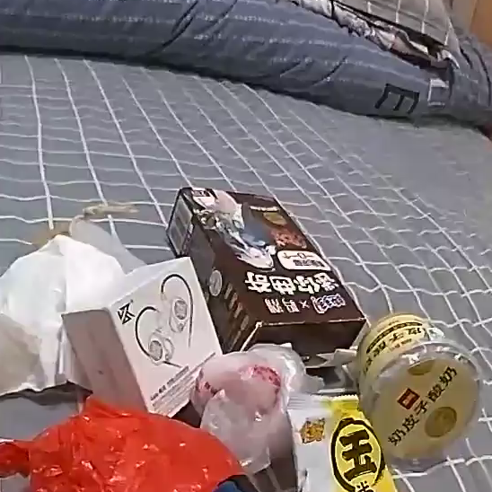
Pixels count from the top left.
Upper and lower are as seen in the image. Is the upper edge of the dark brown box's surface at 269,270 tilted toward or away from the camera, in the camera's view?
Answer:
away
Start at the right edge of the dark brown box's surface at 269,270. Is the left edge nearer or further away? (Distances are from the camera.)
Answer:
nearer
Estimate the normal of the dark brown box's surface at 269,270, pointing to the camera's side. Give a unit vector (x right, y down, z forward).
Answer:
[0.29, -0.80, -0.53]
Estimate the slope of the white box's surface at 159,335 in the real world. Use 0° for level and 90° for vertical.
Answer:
48 deg
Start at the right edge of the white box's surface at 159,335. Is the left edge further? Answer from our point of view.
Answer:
no
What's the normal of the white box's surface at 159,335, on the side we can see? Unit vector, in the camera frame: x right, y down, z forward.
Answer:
[0.81, -0.19, -0.56]
